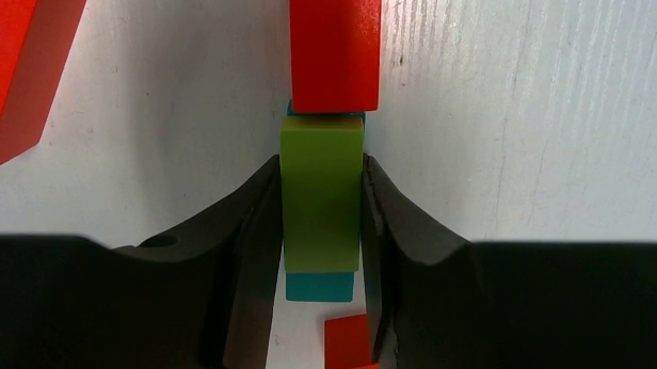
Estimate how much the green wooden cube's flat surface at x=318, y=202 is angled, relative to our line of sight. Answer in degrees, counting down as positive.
30

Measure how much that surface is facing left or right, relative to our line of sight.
left by 2 degrees

